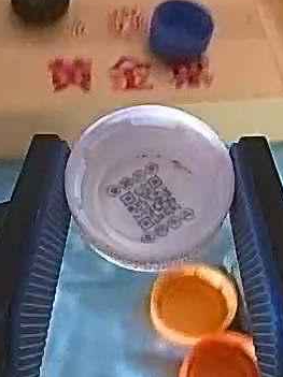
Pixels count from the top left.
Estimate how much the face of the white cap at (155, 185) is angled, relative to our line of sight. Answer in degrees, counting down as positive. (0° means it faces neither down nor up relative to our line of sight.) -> -6
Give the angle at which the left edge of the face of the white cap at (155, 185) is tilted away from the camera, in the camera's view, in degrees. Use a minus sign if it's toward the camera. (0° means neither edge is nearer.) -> 1
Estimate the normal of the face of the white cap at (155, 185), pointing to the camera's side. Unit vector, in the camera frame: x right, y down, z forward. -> [-0.05, -0.09, -0.99]
